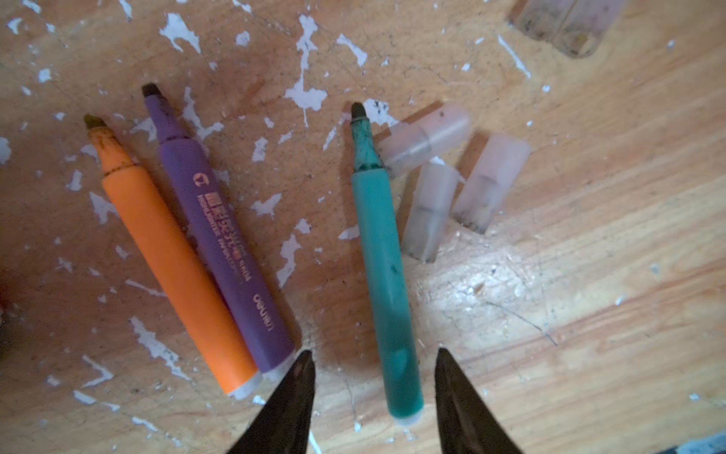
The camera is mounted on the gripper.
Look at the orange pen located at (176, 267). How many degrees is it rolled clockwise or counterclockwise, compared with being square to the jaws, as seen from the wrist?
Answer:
counterclockwise by 33°
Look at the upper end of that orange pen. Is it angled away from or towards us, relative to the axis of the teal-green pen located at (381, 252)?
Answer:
away from us
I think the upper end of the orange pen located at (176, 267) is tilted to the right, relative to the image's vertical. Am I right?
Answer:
no
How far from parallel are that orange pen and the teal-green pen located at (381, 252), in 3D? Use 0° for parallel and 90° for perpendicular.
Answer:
21°
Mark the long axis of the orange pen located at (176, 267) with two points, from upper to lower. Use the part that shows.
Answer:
(87, 115) and (249, 393)
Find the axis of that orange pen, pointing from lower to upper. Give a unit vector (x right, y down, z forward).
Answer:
[-0.51, -0.86, -0.04]
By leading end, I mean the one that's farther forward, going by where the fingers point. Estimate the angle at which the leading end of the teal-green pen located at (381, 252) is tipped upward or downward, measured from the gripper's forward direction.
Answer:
upward by 64°
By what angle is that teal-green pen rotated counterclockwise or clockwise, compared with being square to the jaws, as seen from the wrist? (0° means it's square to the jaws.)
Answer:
counterclockwise by 11°
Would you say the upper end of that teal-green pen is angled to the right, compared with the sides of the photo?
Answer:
no
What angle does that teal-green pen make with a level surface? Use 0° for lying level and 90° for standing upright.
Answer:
3°
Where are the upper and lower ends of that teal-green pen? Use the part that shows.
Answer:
(356, 102) and (410, 424)
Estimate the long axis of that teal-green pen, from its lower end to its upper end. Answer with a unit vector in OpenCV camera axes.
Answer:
[-0.18, -0.98, -0.04]
